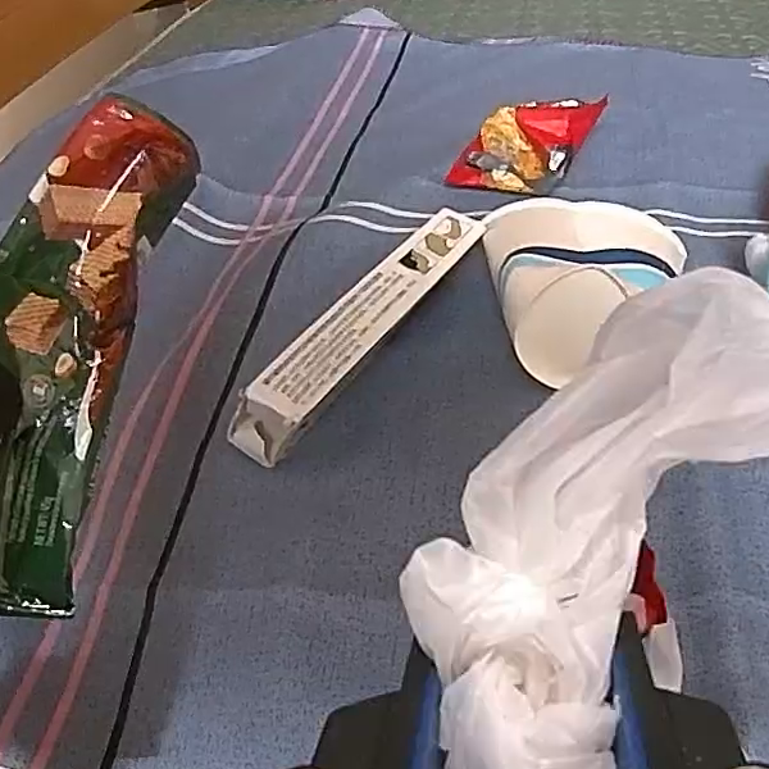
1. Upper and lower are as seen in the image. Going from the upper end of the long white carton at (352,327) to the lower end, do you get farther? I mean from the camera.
nope
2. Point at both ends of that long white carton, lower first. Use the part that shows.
(237,448) and (473,211)
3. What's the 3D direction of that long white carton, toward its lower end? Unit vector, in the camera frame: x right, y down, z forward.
(-0.55, 0.61, -0.57)
